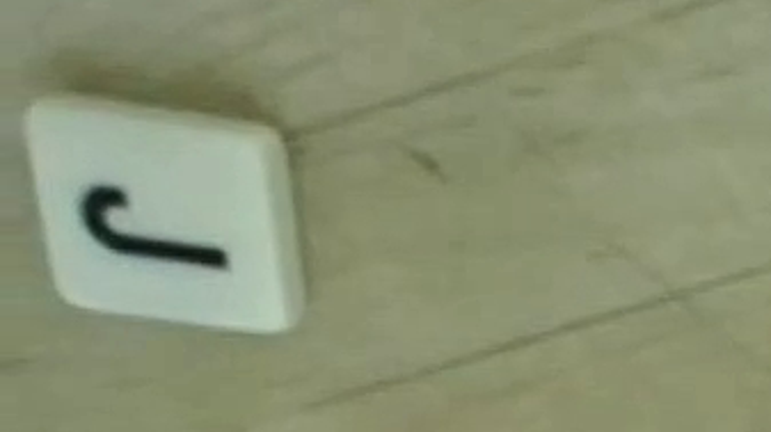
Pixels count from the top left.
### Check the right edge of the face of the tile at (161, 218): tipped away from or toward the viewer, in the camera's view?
toward

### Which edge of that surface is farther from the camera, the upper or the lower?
lower

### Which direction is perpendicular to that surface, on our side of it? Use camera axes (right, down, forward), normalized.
x=-0.44, y=0.32, z=-0.84

